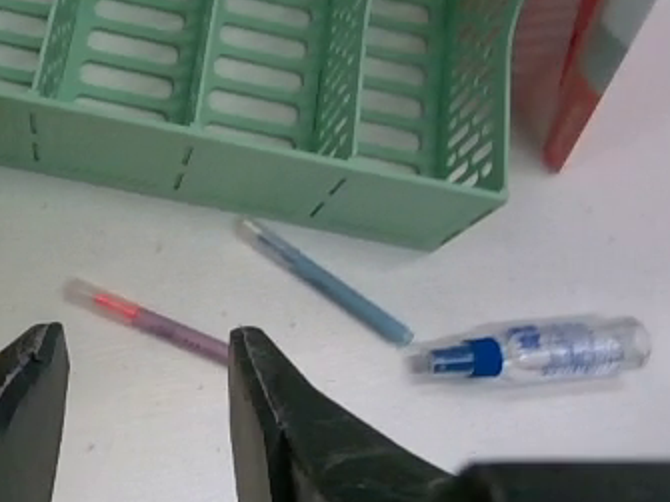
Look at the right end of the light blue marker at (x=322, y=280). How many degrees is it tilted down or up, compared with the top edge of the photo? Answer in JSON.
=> {"direction": "down", "degrees": 35}
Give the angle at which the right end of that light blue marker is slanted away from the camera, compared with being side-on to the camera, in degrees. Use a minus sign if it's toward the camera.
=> 5
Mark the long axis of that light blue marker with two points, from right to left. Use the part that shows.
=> (x=409, y=342) and (x=238, y=221)
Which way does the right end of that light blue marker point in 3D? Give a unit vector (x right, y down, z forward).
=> [0.81, 0.58, 0.08]
